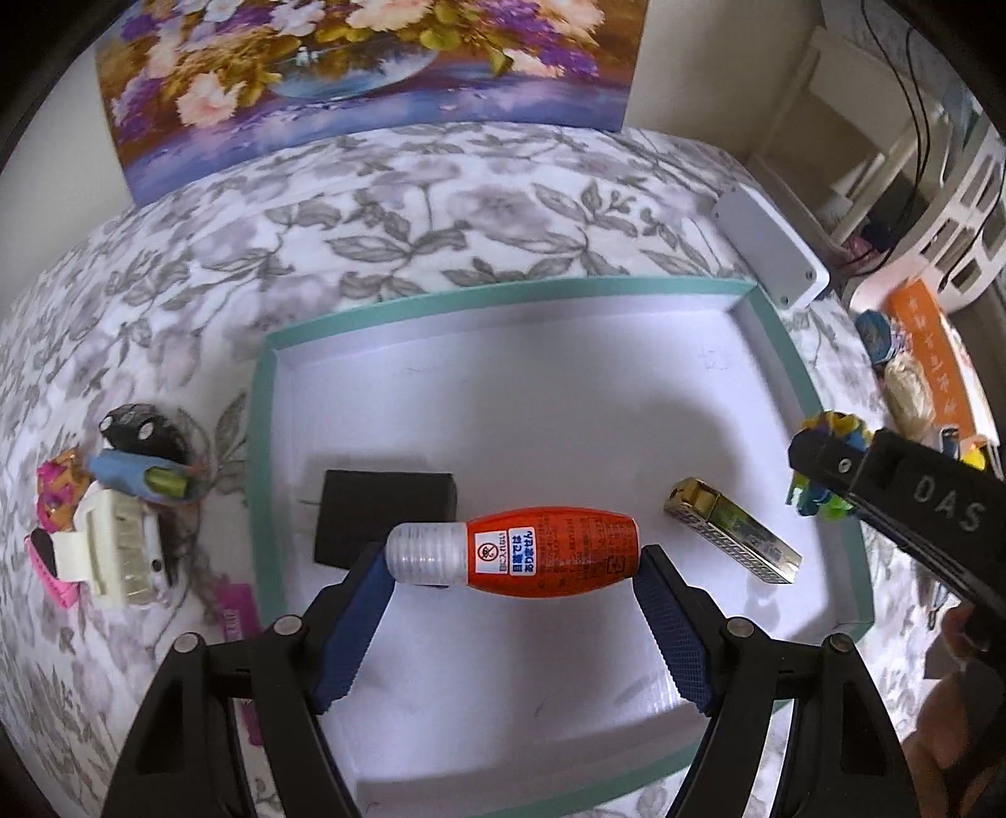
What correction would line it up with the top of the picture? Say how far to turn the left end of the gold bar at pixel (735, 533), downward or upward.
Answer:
turn it down by 37 degrees
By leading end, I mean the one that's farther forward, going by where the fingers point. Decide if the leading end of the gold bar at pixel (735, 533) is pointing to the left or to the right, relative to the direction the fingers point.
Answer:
left
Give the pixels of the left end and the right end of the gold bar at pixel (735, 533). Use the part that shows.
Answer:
(673, 487) and (795, 579)
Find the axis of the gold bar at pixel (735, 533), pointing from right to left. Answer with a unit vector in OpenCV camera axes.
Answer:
(-0.82, -0.54, 0.20)
